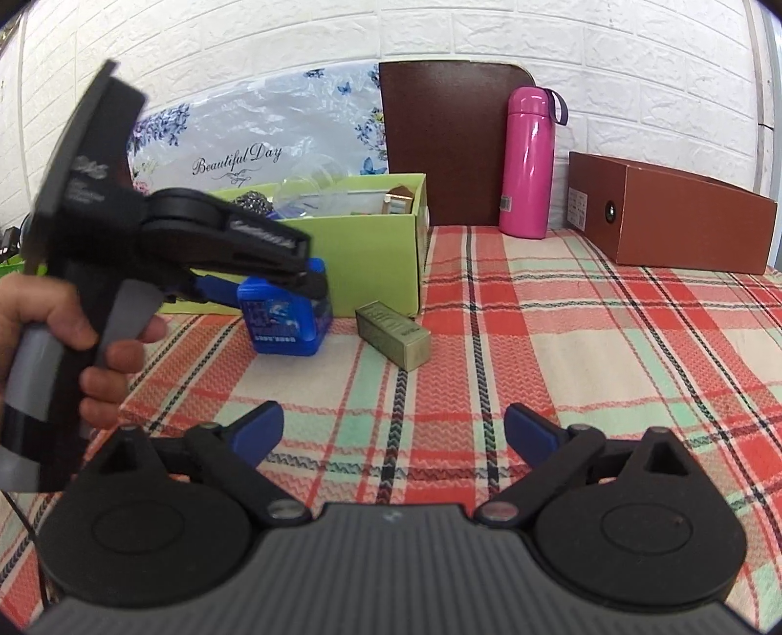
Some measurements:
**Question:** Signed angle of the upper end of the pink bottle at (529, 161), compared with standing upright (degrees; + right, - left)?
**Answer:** 5

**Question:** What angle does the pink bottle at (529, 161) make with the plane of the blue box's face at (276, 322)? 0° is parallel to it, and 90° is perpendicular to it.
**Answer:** 11°

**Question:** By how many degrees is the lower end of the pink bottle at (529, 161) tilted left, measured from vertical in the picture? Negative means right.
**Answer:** 6

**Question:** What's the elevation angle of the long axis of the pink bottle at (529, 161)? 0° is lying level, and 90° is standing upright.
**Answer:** 76°

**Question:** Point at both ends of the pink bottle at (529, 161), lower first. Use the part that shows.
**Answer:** (519, 238) and (536, 86)

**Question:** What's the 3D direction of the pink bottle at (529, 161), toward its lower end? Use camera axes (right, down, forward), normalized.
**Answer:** x=-0.09, y=0.93, z=0.36

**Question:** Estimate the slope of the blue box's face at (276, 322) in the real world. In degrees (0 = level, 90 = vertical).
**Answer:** 89°

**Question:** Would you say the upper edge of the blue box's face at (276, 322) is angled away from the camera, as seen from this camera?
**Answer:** No

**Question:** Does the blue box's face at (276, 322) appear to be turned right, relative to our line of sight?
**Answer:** No

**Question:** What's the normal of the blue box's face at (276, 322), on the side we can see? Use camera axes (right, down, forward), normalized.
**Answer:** x=-0.16, y=0.52, z=-0.84

